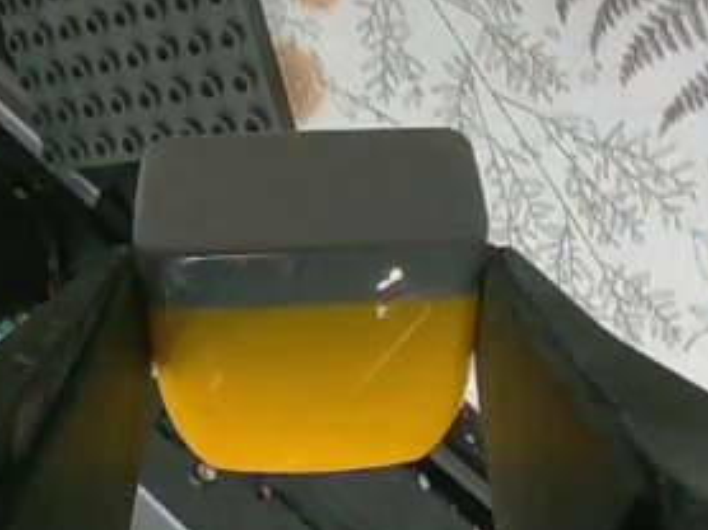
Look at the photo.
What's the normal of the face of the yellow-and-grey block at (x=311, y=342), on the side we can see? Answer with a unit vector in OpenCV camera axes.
(0.07, 0.69, -0.72)
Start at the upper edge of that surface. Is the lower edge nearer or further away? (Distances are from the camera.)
further away
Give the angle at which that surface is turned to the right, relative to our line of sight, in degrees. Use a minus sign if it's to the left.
4
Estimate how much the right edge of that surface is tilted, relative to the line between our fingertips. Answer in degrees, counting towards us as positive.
-3
